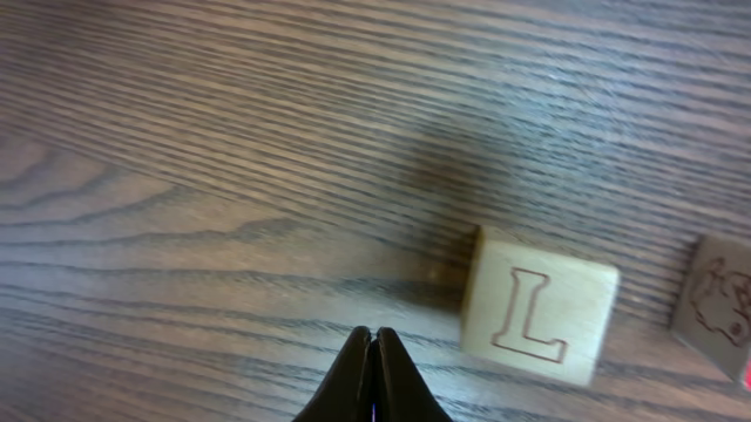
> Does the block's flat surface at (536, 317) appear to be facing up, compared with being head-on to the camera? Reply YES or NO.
NO
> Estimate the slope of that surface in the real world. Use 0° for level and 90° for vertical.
3°
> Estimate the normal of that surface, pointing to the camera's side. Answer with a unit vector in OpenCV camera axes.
x=-0.27, y=0.10, z=-0.96
